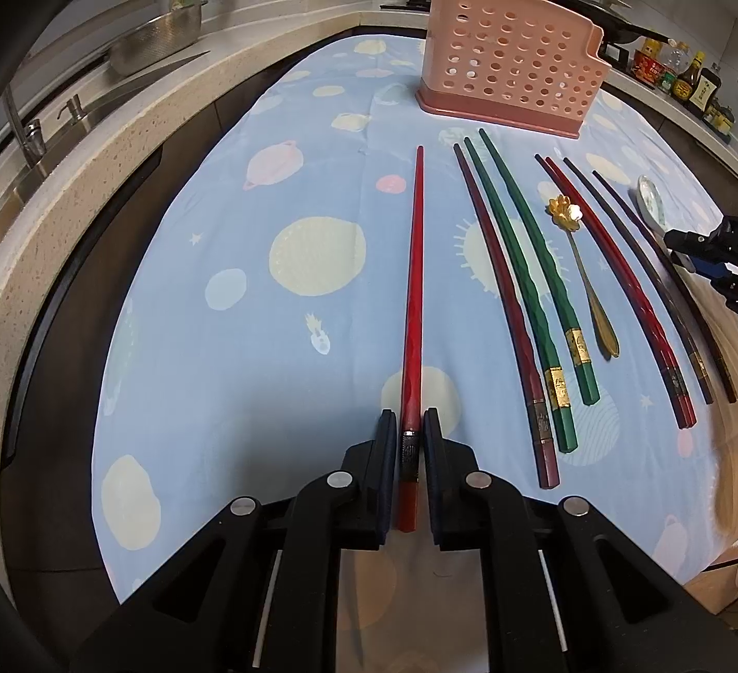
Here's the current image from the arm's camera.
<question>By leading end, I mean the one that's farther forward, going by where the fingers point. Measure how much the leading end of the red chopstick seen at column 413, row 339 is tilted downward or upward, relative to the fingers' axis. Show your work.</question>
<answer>Ends: upper column 419, row 146; lower column 406, row 532
Axis, lower to upper (right, down, forward): x=0.09, y=-0.89, z=0.44
Fingers: x=0.11, y=-0.27, z=0.96
Result: Up by 48 degrees.</answer>
